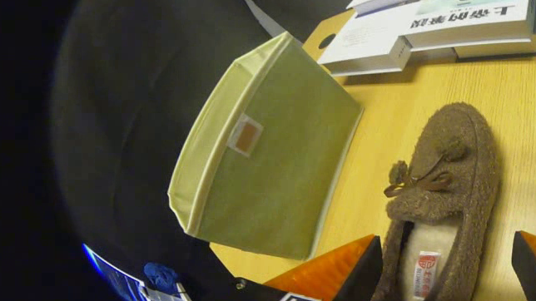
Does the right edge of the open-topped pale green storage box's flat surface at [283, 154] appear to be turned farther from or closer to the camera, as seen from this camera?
Farther from the camera
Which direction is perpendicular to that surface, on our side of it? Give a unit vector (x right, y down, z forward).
[0.49, 0.08, -0.87]
